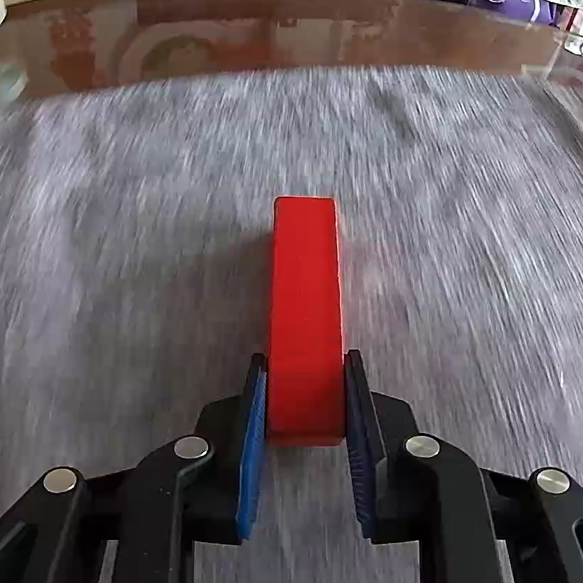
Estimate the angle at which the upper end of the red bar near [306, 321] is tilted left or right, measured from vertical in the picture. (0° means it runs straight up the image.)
0 deg
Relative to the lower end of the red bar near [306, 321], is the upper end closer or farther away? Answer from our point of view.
farther away
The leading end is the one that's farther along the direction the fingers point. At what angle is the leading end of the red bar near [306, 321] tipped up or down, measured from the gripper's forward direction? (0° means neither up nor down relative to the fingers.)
up by 43 deg
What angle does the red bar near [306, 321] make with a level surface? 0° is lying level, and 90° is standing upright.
1 deg
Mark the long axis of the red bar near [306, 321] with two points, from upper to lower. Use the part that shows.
[307, 196] and [306, 445]
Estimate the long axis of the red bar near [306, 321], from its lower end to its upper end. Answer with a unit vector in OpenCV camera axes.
x=0.02, y=-0.89, z=0.46
